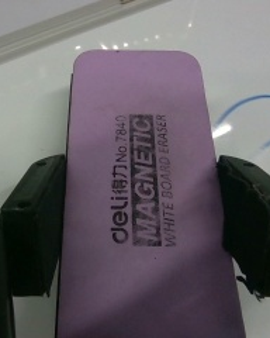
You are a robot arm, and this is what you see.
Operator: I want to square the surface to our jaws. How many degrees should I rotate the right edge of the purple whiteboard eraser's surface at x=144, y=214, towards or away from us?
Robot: Turn it towards us by 2 degrees.
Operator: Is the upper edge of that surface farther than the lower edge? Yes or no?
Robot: Yes.
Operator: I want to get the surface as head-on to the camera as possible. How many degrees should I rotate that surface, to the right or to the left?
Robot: Turn it left by 7 degrees.
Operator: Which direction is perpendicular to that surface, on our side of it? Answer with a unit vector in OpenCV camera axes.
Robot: (0.10, -0.39, -0.92)
